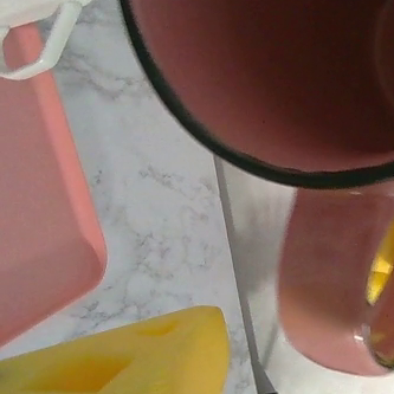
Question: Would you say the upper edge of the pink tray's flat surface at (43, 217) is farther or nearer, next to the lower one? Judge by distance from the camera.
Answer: farther

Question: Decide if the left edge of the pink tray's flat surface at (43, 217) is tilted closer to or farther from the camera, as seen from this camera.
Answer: closer

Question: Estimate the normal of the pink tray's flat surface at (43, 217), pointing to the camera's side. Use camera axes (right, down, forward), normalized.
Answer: (0.88, -0.19, -0.44)

